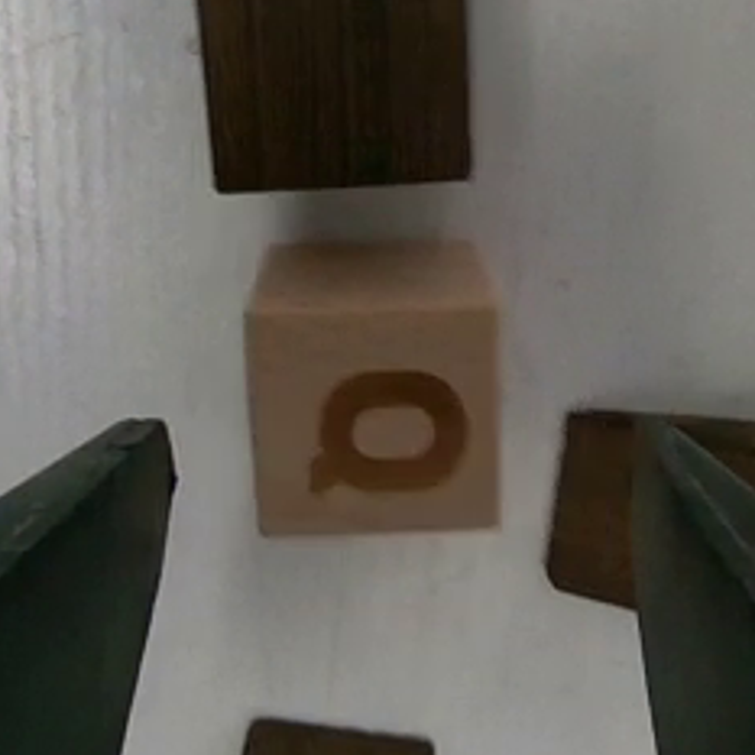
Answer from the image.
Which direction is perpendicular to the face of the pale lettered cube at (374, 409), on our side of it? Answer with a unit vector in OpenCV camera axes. [0.01, 0.34, -0.94]
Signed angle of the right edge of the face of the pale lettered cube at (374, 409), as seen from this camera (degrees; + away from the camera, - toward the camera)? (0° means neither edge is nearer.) 0
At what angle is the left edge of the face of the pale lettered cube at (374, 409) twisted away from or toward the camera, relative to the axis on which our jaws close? toward by 4°
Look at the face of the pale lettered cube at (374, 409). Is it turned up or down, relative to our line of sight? down
